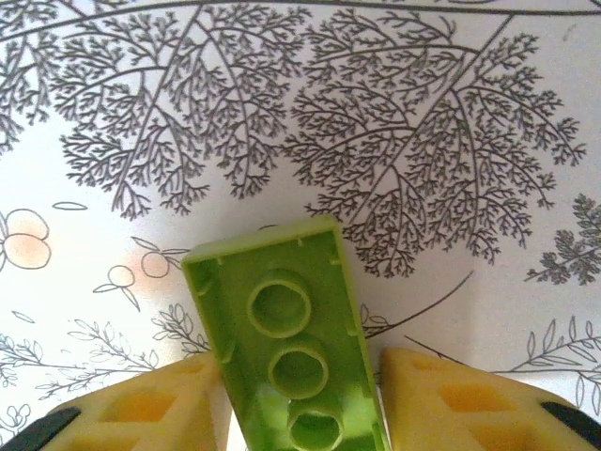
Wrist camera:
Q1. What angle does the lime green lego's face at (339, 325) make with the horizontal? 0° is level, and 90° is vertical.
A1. 3°.

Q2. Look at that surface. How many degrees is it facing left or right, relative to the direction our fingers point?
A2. Left by 3°.

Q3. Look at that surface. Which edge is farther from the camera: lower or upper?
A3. Lower.

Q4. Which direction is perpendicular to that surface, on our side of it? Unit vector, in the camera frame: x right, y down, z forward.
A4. x=-0.05, y=0.31, z=-0.95

